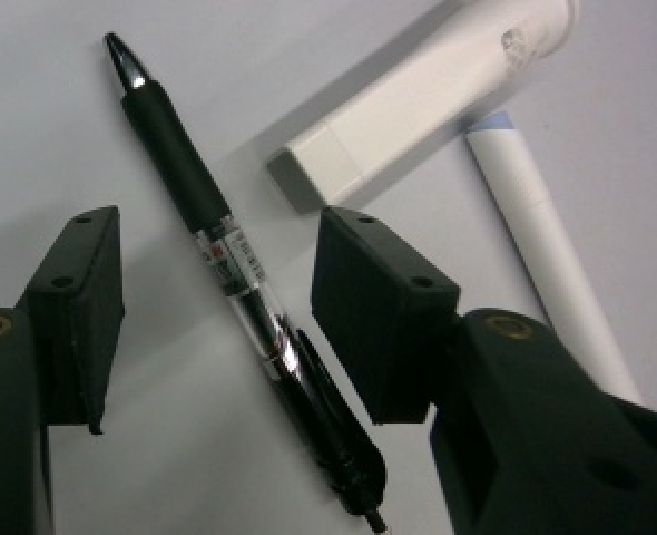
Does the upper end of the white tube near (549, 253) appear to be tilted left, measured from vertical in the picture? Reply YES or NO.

YES

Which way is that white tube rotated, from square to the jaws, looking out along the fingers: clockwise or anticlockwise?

anticlockwise

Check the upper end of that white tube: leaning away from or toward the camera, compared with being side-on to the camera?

toward

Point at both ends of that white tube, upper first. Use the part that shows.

(484, 120) and (624, 404)

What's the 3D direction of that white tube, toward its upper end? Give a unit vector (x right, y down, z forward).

(-0.43, -0.89, -0.17)

